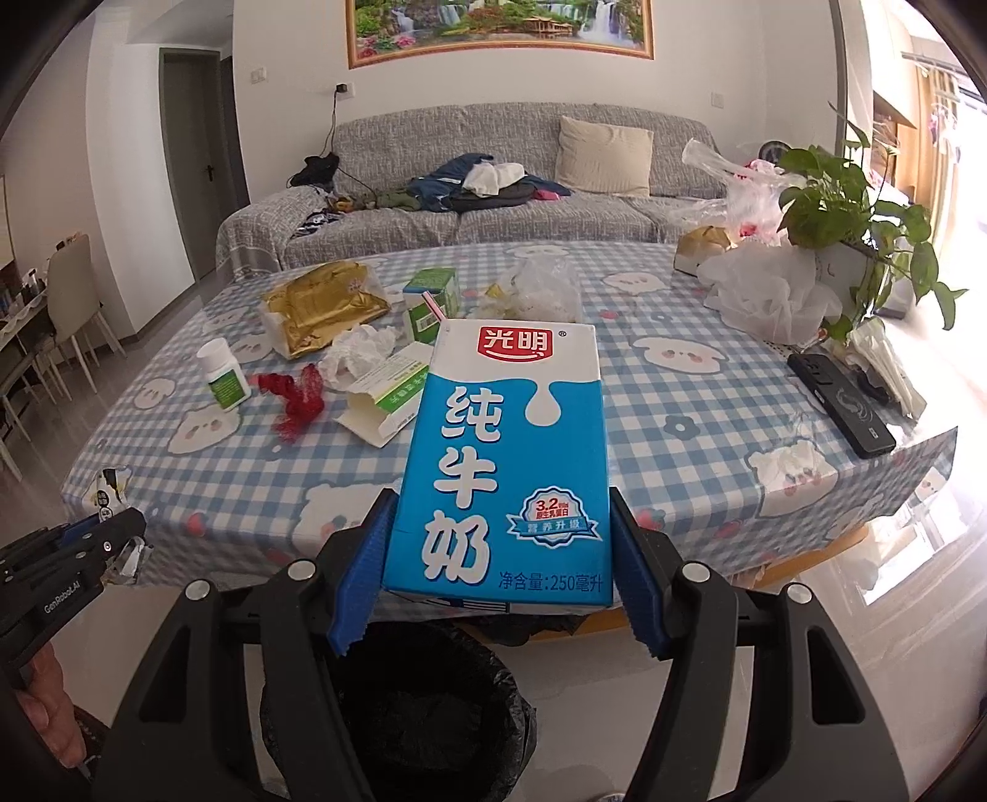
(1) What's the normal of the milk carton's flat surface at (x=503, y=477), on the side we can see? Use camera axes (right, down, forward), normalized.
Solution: x=-0.05, y=-0.61, z=-0.79
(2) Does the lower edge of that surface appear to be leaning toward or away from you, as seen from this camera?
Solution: Toward
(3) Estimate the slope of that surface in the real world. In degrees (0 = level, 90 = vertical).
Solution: 12 deg
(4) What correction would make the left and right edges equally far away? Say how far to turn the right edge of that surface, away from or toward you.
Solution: Turn it 2 deg away from me
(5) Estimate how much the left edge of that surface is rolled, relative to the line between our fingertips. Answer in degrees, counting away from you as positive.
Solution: 2
